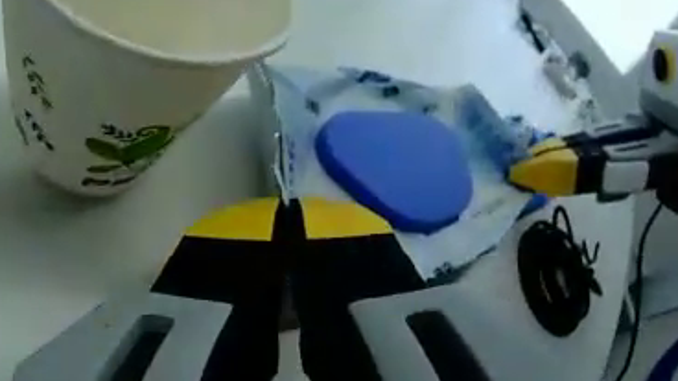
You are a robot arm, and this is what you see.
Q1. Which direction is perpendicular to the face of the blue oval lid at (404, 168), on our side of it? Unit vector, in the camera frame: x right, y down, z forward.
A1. (0.55, -0.48, -0.69)

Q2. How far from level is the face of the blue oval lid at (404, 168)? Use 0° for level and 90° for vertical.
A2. 5 degrees

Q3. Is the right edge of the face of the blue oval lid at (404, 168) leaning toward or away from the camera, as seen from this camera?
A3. Away

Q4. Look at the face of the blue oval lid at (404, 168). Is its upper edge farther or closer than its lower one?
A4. Farther

